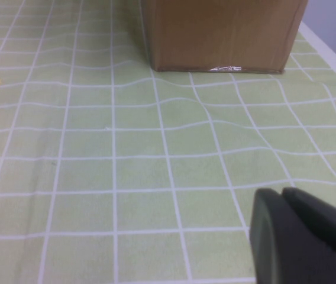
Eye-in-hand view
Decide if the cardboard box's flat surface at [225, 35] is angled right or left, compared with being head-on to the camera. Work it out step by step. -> Normal (right, down, forward): x=0.10, y=0.68, z=-0.72
Result: Right
